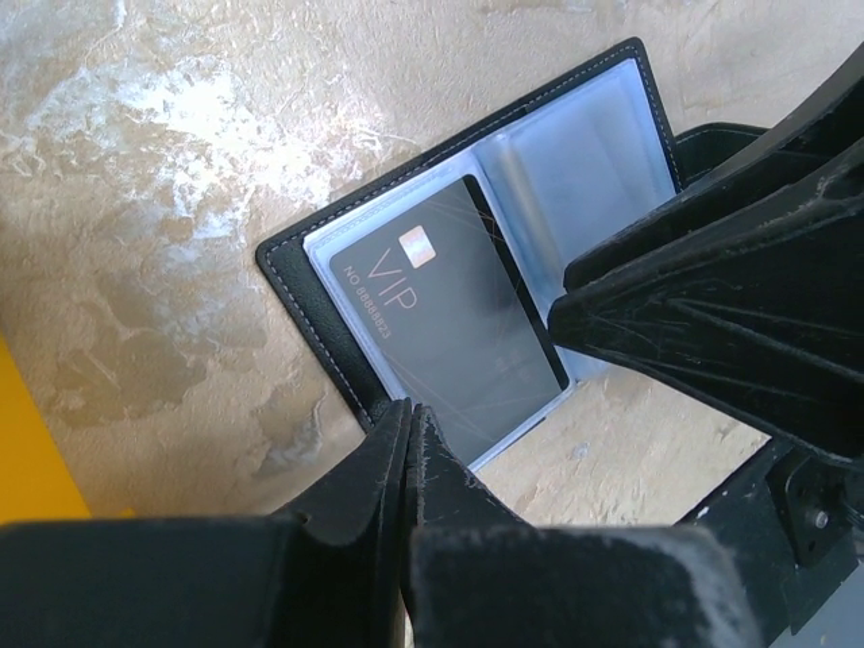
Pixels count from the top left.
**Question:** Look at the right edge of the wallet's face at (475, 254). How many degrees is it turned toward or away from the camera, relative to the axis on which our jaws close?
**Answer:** away by 24 degrees

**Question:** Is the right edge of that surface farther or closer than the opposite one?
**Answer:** farther

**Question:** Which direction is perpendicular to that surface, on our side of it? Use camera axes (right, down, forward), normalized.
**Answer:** (0.40, 0.11, -0.91)

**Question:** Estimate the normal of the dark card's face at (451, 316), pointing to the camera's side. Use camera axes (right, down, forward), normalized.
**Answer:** (0.40, 0.12, -0.91)

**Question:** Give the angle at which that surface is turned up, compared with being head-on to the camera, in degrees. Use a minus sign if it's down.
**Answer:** -7

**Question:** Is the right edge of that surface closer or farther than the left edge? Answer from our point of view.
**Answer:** farther

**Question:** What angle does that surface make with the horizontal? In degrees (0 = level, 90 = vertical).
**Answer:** 3 degrees

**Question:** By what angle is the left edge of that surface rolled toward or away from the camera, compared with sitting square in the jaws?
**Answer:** toward by 23 degrees

